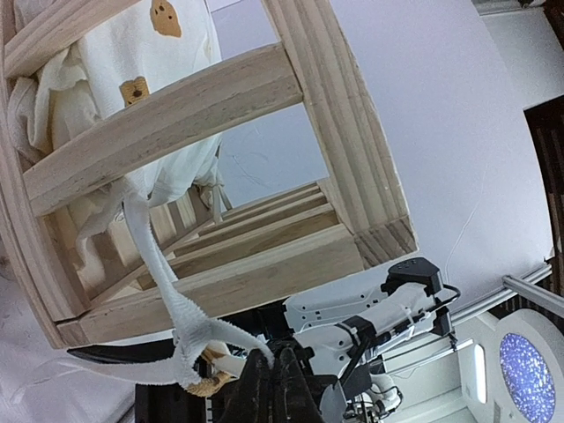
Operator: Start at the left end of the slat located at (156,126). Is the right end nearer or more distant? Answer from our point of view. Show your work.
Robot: Ends: right (293,69); left (27,200)
Axis, left to right (right, down, forward): (0.94, -0.34, -0.08)
Result: nearer
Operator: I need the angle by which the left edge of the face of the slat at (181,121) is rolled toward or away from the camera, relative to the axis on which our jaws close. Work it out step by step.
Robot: Normal (right, down, forward): (-0.02, 0.16, -0.99)
Line between the fingertips: (1.00, 0.00, 0.03)
Result: away by 2 degrees
